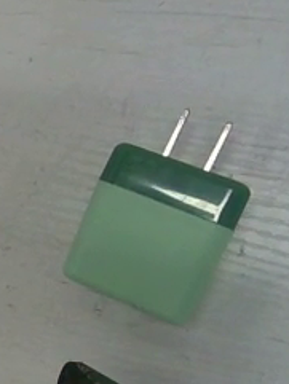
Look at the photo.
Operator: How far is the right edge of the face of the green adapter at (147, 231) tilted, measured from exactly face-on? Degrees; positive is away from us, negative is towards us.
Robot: -7
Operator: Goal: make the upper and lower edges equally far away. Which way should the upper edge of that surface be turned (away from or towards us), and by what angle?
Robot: turn it 3 degrees towards us
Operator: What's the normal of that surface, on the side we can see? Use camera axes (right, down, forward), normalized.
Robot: x=-0.13, y=-0.10, z=-0.99
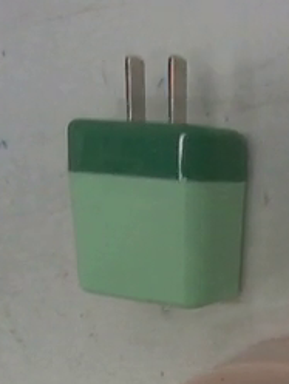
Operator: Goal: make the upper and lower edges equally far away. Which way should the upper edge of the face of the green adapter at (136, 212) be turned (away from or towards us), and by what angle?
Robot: turn it 5 degrees away from us
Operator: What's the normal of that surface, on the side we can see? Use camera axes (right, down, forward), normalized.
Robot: x=-0.61, y=0.04, z=-0.79
